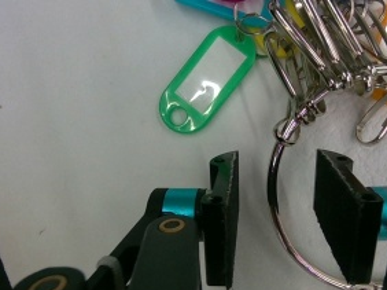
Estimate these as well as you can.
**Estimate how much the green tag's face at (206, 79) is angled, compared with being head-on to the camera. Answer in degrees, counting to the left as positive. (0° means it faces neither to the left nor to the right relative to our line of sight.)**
7

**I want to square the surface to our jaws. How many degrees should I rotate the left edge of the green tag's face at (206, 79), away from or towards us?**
0°

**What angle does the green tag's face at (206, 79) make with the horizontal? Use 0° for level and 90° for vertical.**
1°

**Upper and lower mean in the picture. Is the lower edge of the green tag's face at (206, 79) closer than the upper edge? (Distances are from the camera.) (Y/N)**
Y

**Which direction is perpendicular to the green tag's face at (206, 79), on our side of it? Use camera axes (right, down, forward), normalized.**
[-0.16, -0.07, -0.98]

